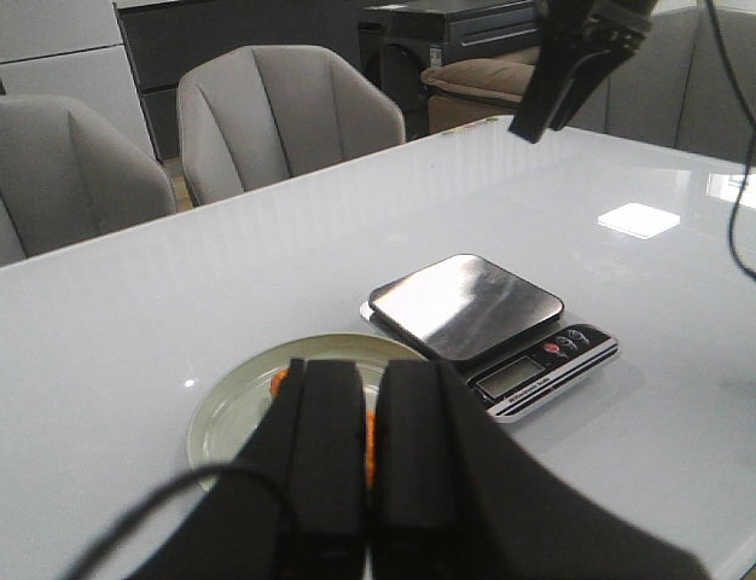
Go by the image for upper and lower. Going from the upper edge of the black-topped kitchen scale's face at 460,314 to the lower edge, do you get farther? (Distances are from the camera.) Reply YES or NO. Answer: NO
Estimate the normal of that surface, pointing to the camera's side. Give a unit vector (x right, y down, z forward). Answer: x=-0.08, y=-0.85, z=-0.53
